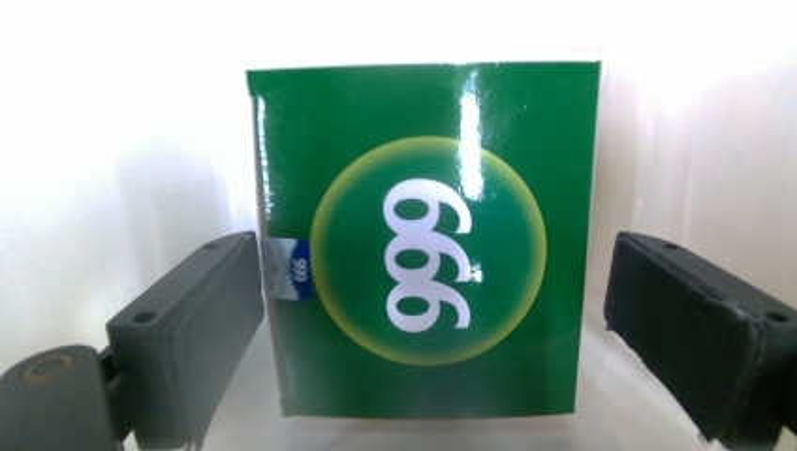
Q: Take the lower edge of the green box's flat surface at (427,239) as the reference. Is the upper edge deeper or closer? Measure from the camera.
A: Closer
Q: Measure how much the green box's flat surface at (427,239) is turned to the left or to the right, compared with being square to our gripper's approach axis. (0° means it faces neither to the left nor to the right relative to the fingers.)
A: To the left by 3 deg
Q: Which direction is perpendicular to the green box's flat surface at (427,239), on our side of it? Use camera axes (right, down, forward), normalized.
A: x=-0.04, y=0.18, z=-0.98
